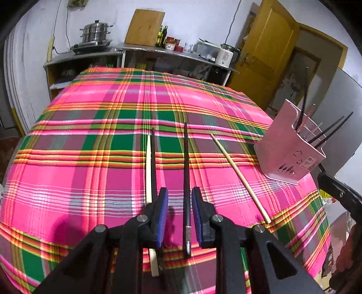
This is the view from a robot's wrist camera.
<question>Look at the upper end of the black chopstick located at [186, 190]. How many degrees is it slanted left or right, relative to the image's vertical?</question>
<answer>Left by 1 degree</answer>
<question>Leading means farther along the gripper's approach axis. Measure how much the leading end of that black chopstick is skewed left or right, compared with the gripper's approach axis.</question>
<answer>Right by 2 degrees</answer>
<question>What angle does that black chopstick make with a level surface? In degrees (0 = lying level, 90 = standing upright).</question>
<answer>1 degree</answer>
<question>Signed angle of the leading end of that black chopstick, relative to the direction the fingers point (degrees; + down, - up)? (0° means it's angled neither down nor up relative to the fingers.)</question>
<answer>-33</answer>
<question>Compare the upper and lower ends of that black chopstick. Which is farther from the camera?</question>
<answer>The upper end</answer>
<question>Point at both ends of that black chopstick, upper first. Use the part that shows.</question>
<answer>[185, 122] and [186, 258]</answer>
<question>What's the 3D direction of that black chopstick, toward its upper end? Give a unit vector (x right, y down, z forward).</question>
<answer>(0.01, -0.71, 0.71)</answer>
